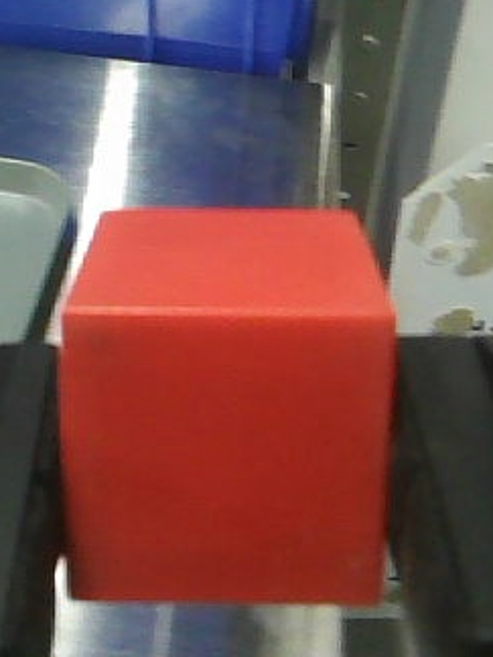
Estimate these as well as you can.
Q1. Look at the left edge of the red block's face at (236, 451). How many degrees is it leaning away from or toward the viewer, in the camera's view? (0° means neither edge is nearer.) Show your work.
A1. Normal (right, down, forward): (0.06, 0.43, -0.90)
Result: 3° toward the viewer

